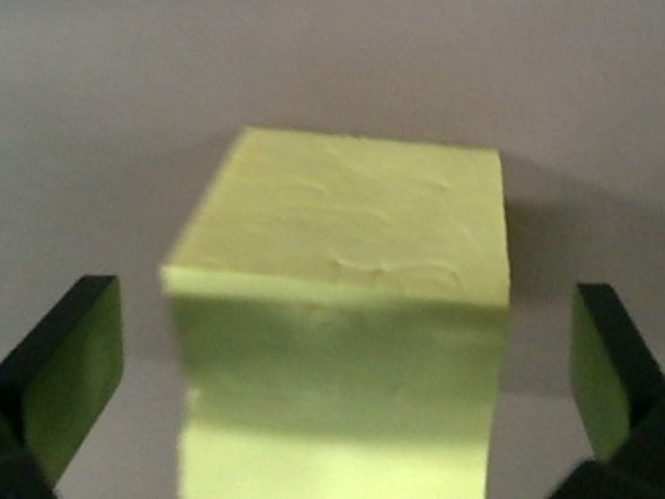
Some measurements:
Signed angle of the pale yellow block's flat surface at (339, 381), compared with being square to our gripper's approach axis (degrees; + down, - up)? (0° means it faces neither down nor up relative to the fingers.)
15
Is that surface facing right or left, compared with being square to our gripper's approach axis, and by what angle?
4 degrees left.
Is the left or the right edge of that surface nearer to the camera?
Right.
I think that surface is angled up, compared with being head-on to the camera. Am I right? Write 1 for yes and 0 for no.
0
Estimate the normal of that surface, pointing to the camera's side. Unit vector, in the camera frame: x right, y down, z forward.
[-0.14, 0.58, -0.80]
